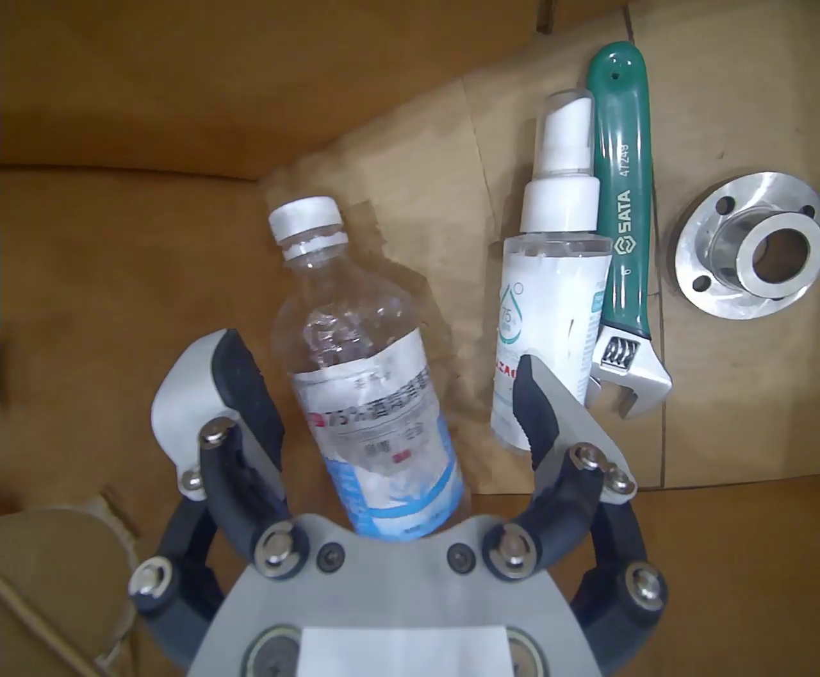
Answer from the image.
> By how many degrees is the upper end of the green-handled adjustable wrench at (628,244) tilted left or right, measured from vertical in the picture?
1° left
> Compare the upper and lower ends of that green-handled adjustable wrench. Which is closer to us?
upper
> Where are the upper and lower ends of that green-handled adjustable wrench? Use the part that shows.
(618,41) and (623,418)
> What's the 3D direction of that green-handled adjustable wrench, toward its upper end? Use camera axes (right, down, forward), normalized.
(-0.19, -0.94, -0.30)
